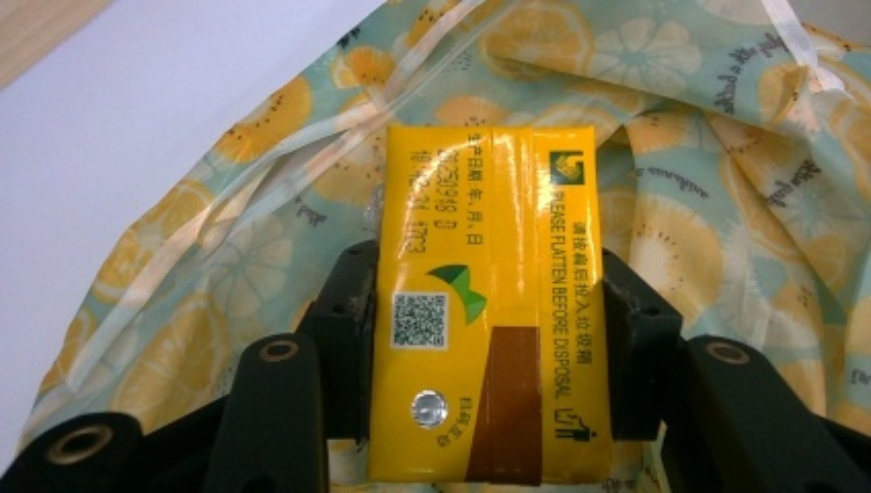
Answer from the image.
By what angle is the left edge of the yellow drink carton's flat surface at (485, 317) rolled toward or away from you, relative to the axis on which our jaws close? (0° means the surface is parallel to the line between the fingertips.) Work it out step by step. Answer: Normal (right, down, forward): [-0.02, -0.27, -0.96]
Line between the fingertips: [1.00, 0.00, 0.00]
Result: away by 1°
